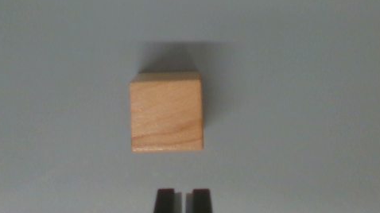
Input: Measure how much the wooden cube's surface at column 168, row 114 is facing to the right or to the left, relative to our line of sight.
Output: 3° to the left
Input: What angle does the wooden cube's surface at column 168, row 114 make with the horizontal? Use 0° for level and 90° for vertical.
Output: 0°
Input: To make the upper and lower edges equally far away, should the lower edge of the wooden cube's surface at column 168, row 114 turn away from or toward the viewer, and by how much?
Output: turn it 12° toward the viewer
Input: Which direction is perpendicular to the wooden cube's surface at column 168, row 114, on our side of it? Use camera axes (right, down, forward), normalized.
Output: x=-0.01, y=0.19, z=-0.98
